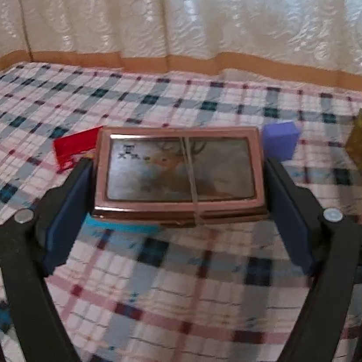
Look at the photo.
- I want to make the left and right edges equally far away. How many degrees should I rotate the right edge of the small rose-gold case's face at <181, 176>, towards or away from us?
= turn it 1° towards us
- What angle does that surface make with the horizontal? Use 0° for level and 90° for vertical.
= 25°
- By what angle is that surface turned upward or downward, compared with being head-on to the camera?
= 17° up
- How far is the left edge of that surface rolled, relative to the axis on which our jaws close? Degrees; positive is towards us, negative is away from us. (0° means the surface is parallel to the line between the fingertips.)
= 0
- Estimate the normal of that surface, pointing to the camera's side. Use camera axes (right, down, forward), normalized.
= [0.02, -0.27, -0.96]
